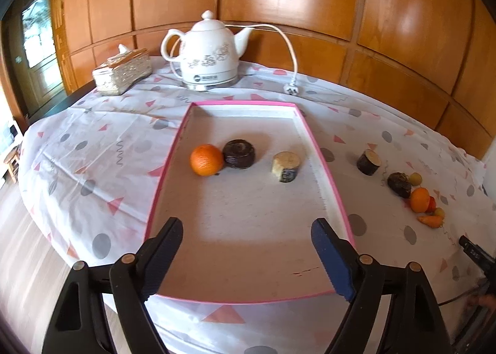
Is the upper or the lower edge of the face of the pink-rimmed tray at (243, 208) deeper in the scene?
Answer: Upper
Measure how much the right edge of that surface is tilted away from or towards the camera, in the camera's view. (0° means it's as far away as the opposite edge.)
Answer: Away by 3 deg
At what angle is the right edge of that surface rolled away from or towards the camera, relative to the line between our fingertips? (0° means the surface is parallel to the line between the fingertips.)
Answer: Away by 2 deg
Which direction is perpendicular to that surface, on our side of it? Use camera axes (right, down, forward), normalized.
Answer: [0.06, -0.65, -0.75]
